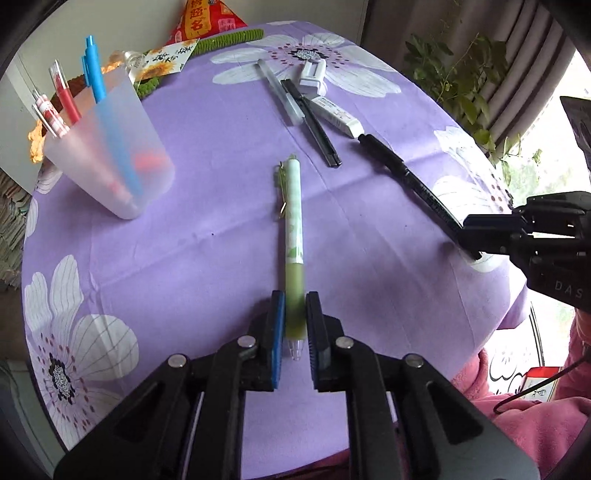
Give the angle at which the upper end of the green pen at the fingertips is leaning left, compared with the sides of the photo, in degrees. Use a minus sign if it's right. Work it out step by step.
Ends: upper <292, 155>; lower <296, 360>
Result: 1
